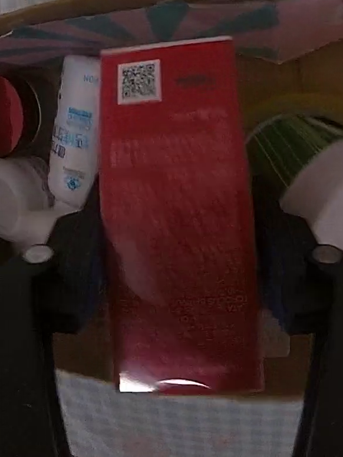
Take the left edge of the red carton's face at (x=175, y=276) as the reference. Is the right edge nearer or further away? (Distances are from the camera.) Nearer
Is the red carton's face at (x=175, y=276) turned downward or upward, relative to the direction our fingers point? Up
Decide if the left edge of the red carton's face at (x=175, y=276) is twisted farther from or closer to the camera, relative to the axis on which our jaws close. Farther
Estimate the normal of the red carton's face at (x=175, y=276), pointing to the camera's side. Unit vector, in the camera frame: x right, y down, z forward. x=-0.16, y=0.06, z=-0.98
